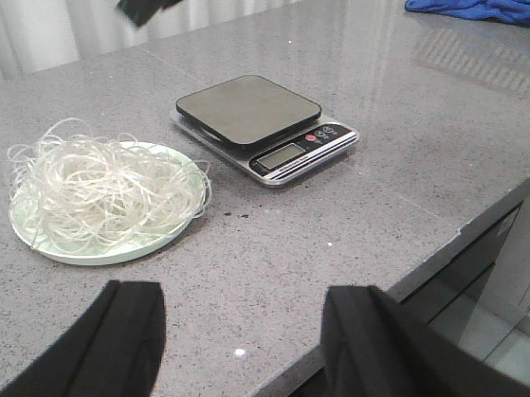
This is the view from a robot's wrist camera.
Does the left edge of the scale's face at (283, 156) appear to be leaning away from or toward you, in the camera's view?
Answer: toward
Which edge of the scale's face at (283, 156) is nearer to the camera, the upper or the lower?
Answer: lower
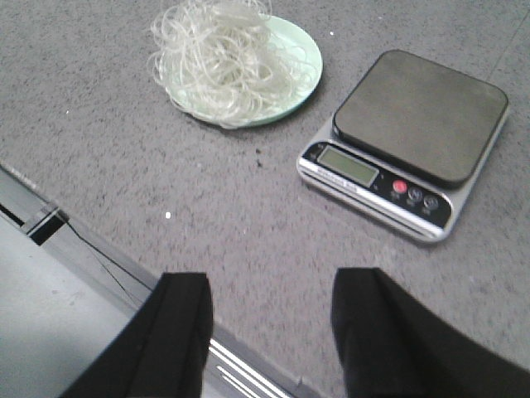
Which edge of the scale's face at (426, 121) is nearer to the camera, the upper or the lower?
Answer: lower
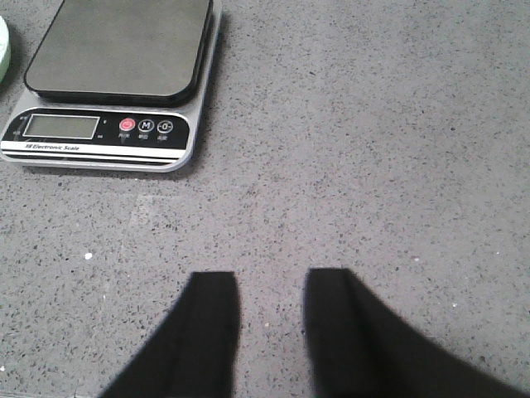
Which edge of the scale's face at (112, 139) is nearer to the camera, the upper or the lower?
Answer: lower
